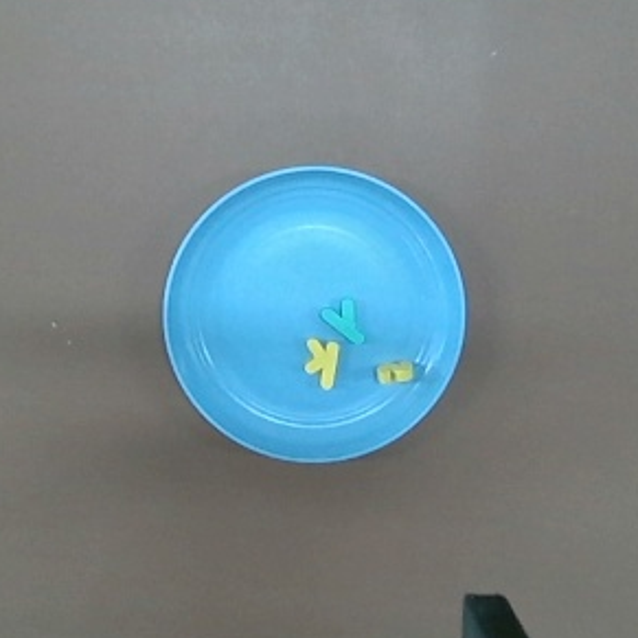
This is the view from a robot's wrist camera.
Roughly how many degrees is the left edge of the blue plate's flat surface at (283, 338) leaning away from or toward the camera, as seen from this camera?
0°
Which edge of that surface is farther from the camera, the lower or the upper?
lower
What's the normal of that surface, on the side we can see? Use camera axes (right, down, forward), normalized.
[0.04, 0.18, -0.98]
